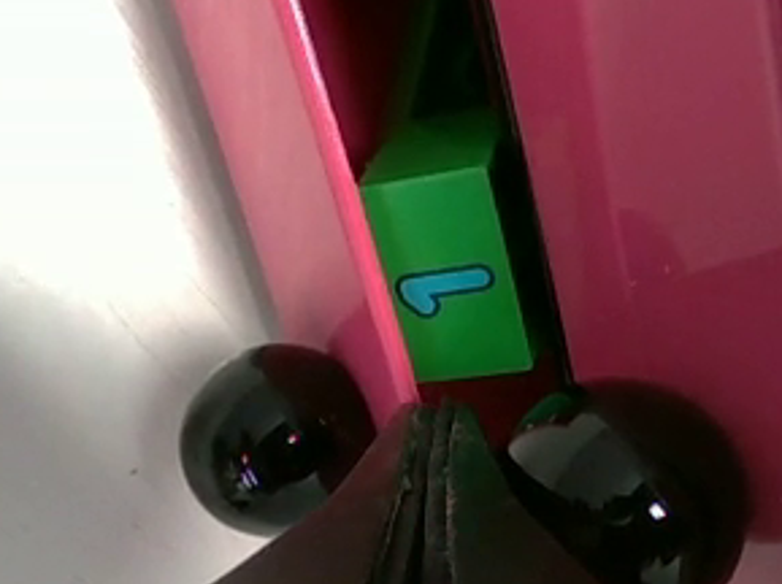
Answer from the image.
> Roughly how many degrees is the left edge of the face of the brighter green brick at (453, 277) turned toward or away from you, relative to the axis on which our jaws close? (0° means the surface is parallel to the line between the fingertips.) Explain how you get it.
Normal (right, down, forward): [-0.27, 0.48, -0.84]
Line between the fingertips: [1.00, 0.01, -0.08]
Result: 11 degrees away from me
